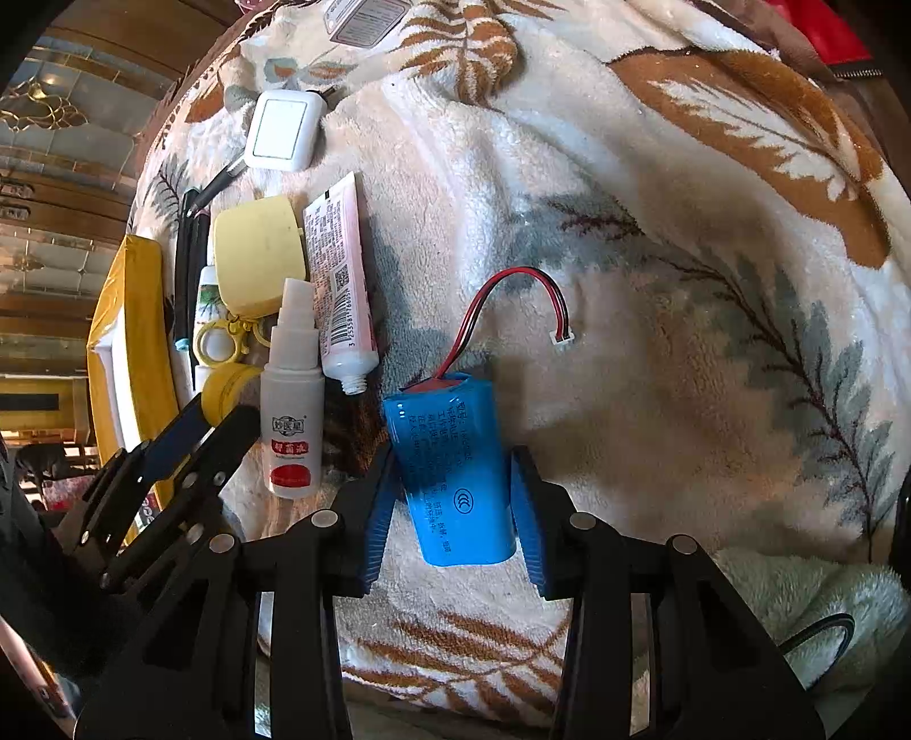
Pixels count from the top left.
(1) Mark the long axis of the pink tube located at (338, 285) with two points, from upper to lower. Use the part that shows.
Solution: (328, 175) and (355, 395)
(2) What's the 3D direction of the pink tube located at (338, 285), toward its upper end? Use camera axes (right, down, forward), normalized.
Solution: [-0.25, -0.94, 0.24]
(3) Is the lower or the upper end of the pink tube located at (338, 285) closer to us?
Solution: Lower.
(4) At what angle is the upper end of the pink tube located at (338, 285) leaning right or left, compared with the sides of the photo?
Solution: 7 degrees left.
